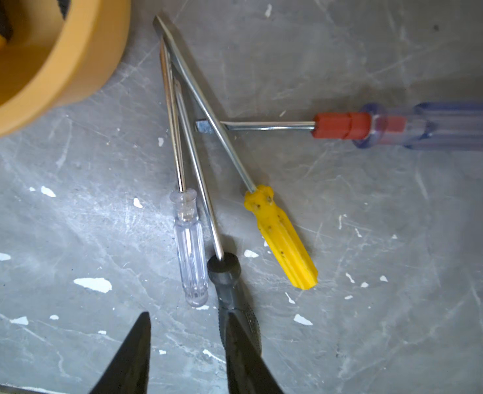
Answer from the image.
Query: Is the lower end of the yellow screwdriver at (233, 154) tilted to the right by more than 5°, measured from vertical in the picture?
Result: Yes.
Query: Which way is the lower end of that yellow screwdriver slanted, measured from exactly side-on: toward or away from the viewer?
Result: Away.
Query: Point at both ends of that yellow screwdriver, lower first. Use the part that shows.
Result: (310, 288) and (154, 17)
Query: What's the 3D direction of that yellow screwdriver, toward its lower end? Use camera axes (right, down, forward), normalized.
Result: x=0.49, y=0.81, z=0.33
